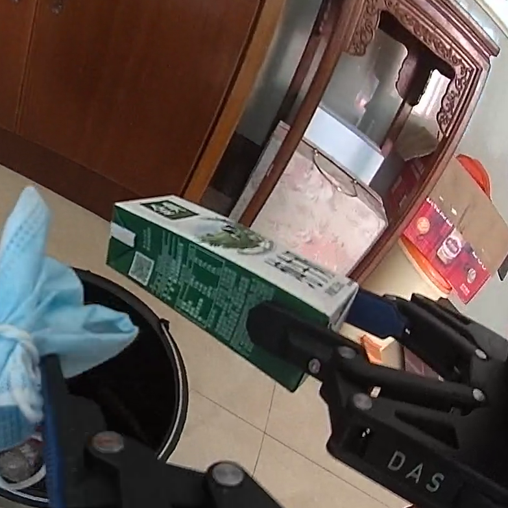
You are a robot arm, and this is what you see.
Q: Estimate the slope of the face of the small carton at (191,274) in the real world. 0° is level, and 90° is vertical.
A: 86 degrees
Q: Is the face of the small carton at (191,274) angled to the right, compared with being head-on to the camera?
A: no
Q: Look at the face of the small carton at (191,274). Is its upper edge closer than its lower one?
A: yes
